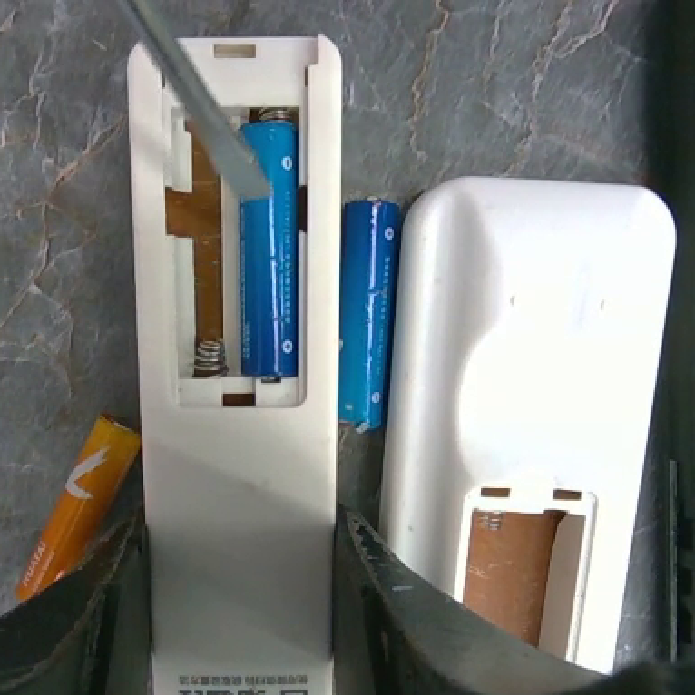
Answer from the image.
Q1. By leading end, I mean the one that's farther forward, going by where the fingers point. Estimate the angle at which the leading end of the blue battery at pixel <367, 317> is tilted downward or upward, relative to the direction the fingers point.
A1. Up by 49 deg

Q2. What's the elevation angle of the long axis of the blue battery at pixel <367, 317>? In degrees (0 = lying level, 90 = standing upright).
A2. 3 deg

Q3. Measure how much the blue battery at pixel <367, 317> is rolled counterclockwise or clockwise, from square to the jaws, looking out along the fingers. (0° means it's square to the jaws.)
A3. CW by 3 deg

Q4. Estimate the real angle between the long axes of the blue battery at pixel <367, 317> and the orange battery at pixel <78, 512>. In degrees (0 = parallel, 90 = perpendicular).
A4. 28 deg

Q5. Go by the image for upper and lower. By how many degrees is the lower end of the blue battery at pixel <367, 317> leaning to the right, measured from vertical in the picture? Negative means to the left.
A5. -3

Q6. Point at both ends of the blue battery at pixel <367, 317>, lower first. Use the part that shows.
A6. <360, 430> and <374, 198>

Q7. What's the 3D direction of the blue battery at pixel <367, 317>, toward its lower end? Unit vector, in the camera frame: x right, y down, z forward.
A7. [-0.05, 1.00, 0.02]

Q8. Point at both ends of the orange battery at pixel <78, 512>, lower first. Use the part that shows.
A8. <29, 603> and <123, 425>

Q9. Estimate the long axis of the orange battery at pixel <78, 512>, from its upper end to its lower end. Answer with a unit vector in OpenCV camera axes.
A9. [-0.51, 0.86, 0.05]

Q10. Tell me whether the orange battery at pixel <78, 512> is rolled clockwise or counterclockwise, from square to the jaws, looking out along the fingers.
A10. CW

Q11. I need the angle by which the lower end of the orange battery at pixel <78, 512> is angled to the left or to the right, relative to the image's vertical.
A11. Left by 28 deg

